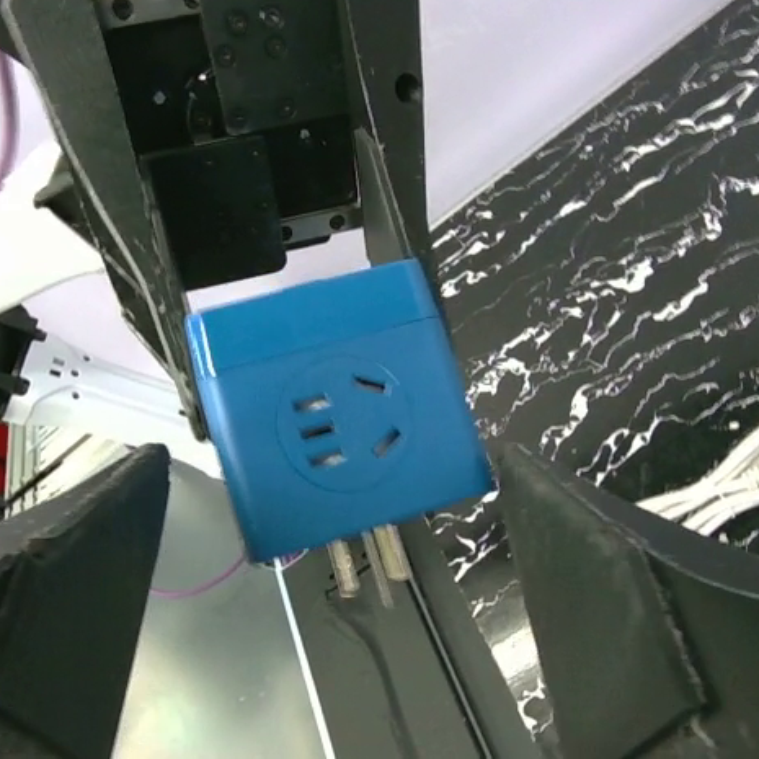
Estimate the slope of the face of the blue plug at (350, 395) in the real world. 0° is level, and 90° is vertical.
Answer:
42°
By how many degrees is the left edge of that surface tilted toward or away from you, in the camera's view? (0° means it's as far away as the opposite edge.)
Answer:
toward me by 7°
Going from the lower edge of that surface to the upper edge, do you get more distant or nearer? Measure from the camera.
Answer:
more distant
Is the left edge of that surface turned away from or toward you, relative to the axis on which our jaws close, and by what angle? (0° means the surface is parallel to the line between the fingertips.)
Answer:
toward me by 6°
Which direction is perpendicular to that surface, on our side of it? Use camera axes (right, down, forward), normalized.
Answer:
(0.16, -0.25, -0.96)
